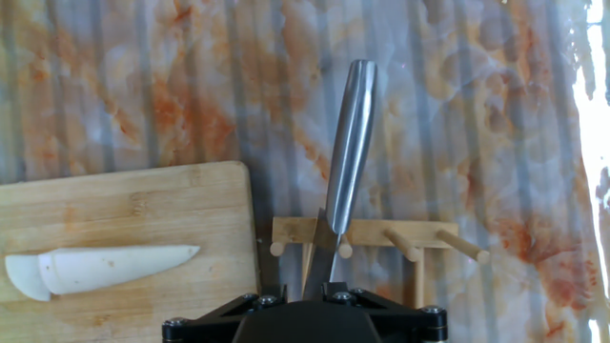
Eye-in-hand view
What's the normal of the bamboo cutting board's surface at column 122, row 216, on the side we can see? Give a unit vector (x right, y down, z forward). (-0.03, -0.03, -1.00)
